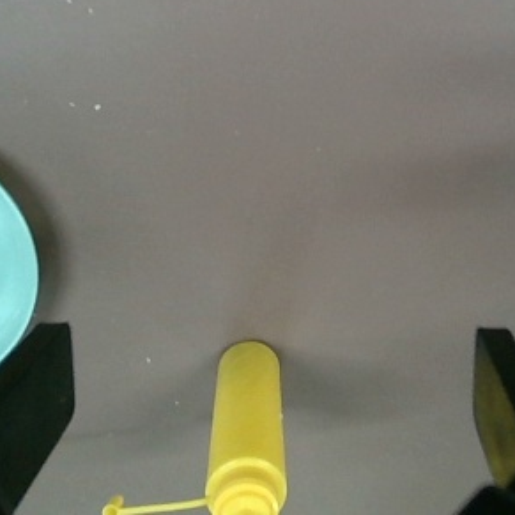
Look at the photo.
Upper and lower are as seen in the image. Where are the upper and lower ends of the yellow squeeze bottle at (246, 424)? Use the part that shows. (250, 342) and (242, 514)
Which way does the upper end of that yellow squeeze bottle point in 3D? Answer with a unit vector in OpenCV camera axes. [0.01, -0.45, 0.90]
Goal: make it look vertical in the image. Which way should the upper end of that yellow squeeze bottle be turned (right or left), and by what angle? turn it 2° left
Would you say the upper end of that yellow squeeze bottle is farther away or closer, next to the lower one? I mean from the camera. farther away
